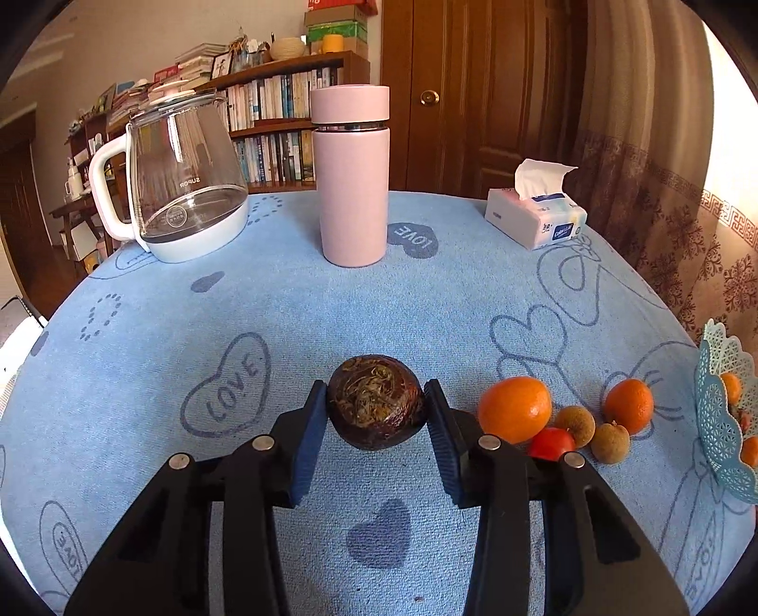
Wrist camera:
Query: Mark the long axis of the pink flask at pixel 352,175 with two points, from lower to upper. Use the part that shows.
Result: 356,267 and 350,84
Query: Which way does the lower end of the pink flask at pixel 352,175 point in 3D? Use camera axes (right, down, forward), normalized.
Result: [-0.01, 0.73, 0.68]
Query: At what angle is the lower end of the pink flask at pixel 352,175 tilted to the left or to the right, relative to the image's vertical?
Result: 2° right
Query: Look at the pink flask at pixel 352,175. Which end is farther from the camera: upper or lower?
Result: lower
